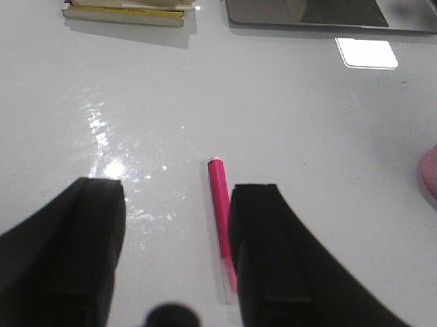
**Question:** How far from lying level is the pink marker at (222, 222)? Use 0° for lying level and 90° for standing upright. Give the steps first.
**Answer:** Ends: lower (229, 292); upper (215, 157)
Axis, upper to lower (right, down, forward): [0.09, 0.93, -0.34]
Up: [0.17, -0.50, -0.85]
Result: 9°

